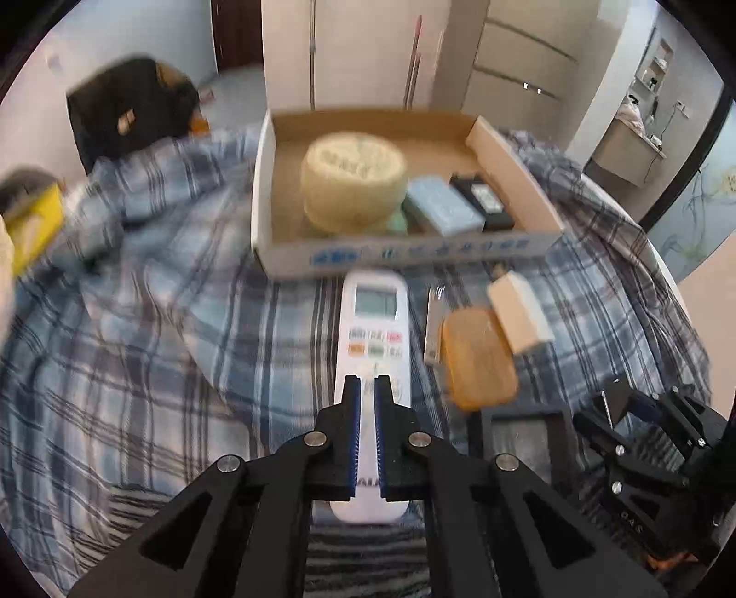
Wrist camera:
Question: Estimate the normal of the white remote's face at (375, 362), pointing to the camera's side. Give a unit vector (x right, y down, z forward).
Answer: x=0.03, y=-0.51, z=-0.86

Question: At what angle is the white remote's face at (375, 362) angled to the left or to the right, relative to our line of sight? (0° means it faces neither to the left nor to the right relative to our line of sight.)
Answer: right by 3°

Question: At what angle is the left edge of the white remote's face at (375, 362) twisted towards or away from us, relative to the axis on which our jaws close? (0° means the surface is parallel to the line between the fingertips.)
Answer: towards by 1°

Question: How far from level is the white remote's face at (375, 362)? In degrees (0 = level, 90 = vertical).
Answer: 4°

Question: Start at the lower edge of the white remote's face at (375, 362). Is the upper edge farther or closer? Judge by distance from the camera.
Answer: farther

